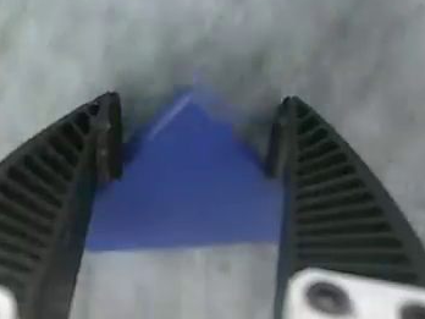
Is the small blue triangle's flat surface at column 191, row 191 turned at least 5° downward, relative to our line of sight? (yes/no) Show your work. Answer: Normal (right, down, forward): [0.12, 0.43, -0.89]
Result: Yes.
